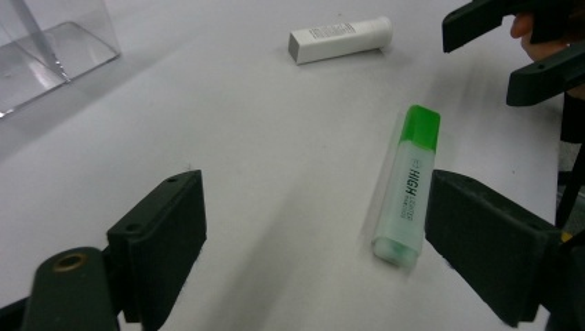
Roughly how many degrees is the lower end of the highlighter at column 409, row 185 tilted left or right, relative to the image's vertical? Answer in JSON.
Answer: {"direction": "left", "degrees": 10}
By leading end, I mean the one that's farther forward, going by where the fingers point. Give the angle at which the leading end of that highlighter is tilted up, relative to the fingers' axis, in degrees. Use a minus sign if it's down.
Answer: 35
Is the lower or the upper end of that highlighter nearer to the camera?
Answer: The lower end
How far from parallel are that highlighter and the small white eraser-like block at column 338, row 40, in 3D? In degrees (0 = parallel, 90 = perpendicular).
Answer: 45 degrees
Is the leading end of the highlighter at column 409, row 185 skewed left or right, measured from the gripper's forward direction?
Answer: Right
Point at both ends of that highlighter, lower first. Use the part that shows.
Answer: column 395, row 264 and column 423, row 106
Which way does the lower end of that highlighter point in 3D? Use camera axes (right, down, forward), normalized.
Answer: x=-0.36, y=0.74, z=-0.57
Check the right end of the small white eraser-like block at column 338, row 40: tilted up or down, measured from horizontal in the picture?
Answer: Up
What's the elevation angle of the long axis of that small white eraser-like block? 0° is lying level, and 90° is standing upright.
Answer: 4 degrees
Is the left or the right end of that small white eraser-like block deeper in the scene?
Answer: The right end
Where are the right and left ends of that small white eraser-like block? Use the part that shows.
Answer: column 392, row 29 and column 288, row 50
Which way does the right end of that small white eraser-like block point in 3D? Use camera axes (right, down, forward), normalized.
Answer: x=0.91, y=-0.29, z=0.29
